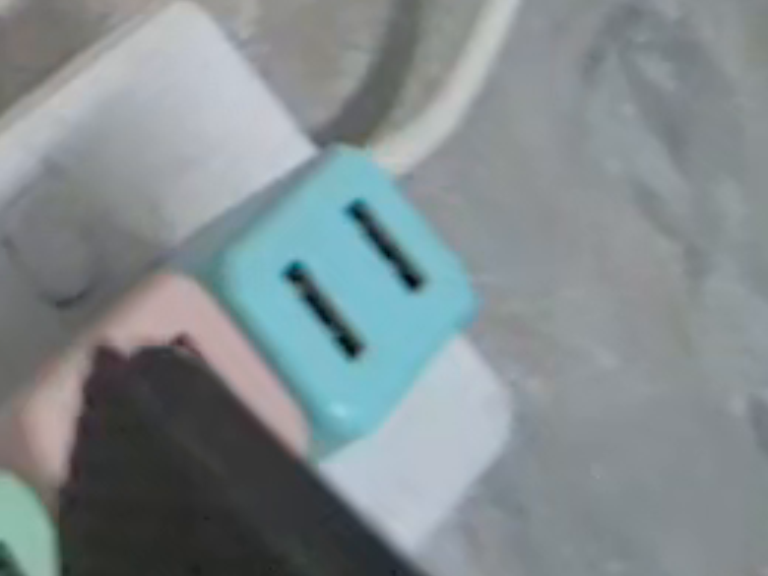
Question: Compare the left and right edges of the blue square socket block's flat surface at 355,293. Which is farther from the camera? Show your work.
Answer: Normal (right, down, forward): (0.65, -0.38, -0.65)
Result: Right

